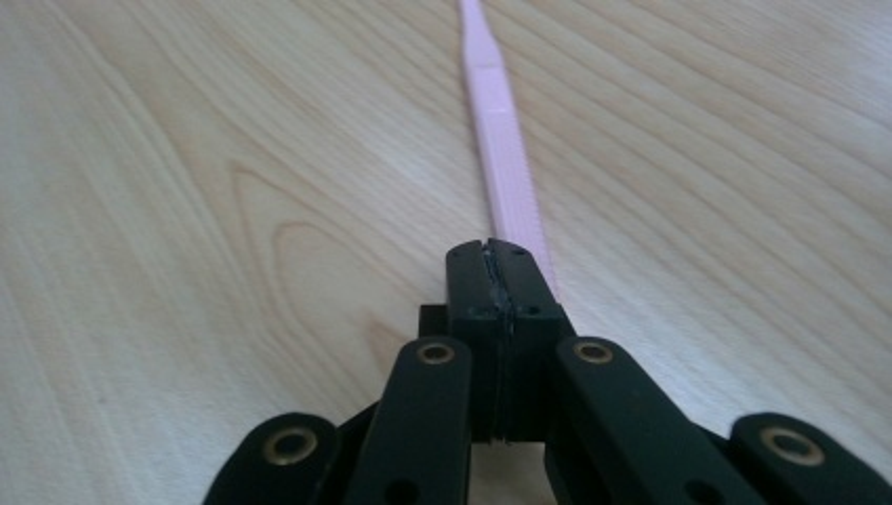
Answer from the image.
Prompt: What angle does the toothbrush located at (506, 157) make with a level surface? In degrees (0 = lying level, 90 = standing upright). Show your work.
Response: Ends: lower (544, 300); upper (463, 0)
Axis, upper to lower (right, down, forward): (0.16, 0.90, -0.41)
Up: (-0.13, -0.39, -0.91)
Result: 0 deg

